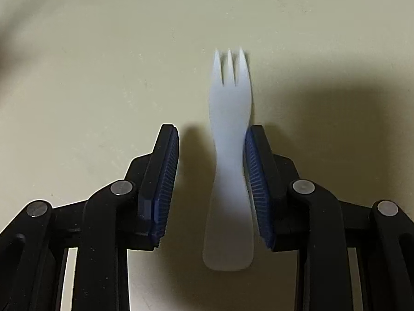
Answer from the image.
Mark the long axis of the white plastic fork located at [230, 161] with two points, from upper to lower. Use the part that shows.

[230, 49] and [227, 271]

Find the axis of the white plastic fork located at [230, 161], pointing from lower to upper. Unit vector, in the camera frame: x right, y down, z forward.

x=0.04, y=-0.94, z=0.33

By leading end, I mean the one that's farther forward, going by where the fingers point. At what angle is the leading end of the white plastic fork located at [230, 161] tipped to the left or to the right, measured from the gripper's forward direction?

right by 3 degrees

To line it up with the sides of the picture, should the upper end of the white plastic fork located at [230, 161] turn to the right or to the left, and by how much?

turn it left by 1 degree

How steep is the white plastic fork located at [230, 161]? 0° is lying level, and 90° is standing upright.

0 degrees

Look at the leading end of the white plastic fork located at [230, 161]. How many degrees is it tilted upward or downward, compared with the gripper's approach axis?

up by 37 degrees

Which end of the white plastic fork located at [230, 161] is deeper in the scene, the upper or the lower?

upper

